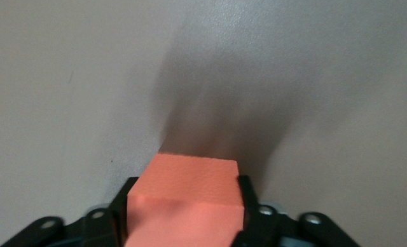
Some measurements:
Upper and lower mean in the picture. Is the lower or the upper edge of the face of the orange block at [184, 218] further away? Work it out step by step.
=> Normal (right, down, forward): [-0.05, 0.20, -0.98]
Result: lower
